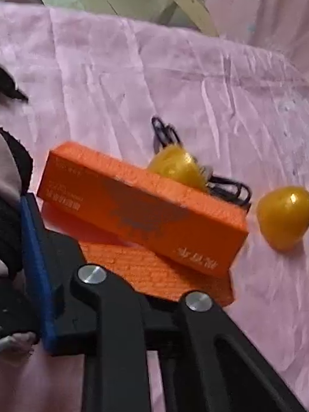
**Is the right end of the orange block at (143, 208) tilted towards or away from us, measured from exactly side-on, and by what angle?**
Away by 1°.

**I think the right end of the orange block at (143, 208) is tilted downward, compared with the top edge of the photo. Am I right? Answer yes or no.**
Yes.

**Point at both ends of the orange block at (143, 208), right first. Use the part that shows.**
(241, 248) and (44, 166)

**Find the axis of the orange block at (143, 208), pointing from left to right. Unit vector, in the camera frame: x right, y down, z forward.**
[0.92, 0.39, 0.04]

